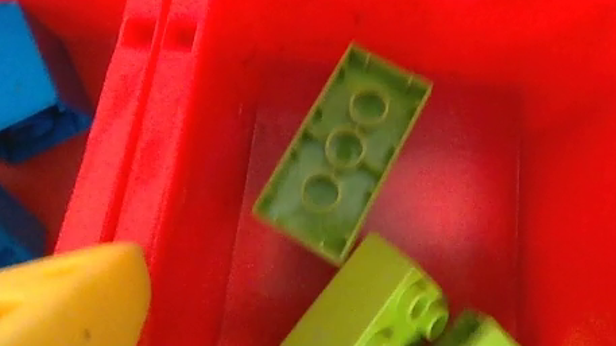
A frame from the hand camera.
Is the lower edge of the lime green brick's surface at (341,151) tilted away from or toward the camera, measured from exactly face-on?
Toward the camera.
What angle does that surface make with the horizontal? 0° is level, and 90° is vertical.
1 deg.
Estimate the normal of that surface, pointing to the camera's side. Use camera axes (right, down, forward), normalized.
x=-0.06, y=-0.13, z=-0.99
